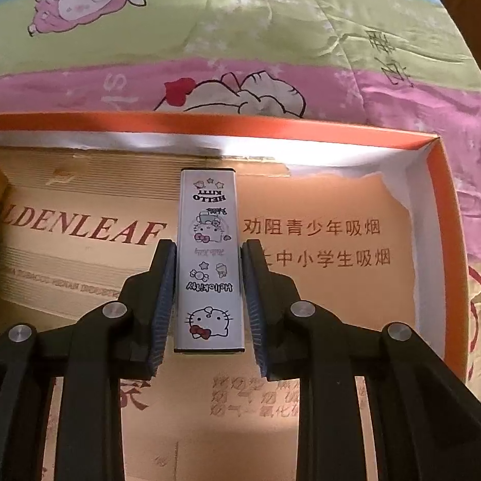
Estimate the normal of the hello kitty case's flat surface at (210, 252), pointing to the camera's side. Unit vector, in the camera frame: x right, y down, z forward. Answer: [0.09, -0.35, -0.93]
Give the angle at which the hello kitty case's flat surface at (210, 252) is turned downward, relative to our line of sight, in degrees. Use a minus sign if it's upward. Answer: -18
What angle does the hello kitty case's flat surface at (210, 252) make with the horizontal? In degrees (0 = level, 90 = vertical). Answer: 5 degrees
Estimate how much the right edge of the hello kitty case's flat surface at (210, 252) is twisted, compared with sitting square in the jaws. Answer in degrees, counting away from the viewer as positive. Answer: 0
